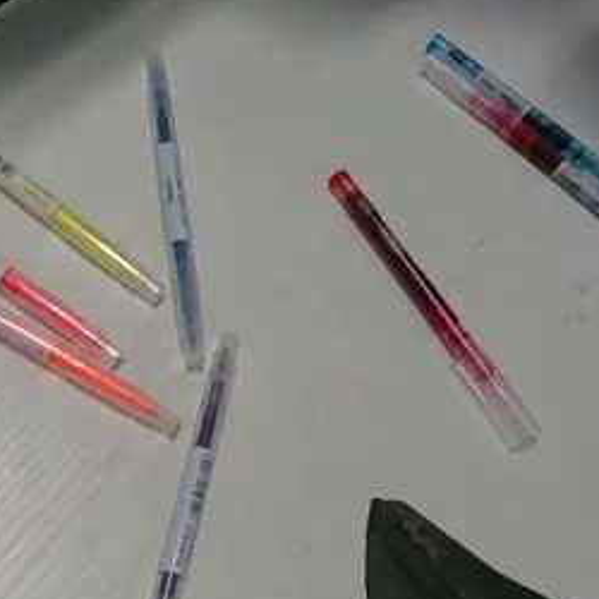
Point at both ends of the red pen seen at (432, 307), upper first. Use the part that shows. (334, 173) and (530, 444)
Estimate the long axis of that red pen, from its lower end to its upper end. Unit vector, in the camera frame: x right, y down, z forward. (-0.56, -0.80, 0.23)
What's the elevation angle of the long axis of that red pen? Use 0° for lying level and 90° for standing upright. 1 deg
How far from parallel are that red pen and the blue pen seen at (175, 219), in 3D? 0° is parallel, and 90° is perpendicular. 26 deg
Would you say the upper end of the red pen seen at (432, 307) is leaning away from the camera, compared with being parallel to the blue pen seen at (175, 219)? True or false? False
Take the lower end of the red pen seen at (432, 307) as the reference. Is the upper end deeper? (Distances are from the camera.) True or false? True
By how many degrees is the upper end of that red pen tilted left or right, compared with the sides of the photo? Left by 36 deg
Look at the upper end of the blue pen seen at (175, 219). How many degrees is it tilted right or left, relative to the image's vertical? Left by 8 deg
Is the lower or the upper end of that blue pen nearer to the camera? Lower
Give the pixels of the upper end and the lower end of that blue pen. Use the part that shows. (153, 58) and (196, 370)
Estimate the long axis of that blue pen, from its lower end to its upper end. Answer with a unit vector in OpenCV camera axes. (-0.17, -0.88, 0.44)
